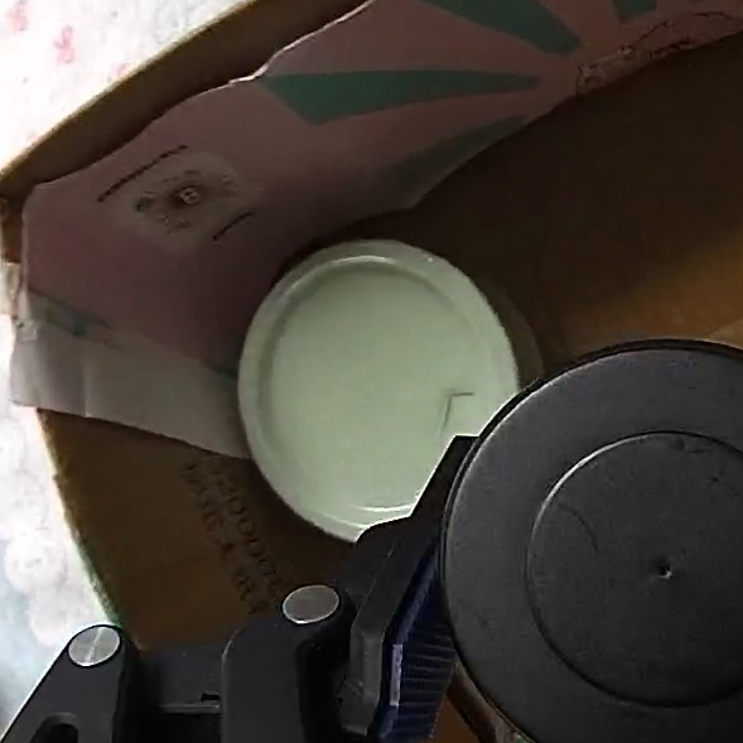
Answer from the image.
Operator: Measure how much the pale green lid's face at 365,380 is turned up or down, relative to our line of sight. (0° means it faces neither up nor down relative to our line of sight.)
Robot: down by 3 degrees
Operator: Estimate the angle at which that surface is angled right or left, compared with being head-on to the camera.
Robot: left by 20 degrees
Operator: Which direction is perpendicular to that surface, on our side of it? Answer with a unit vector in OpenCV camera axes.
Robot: [-0.33, 0.04, -0.94]
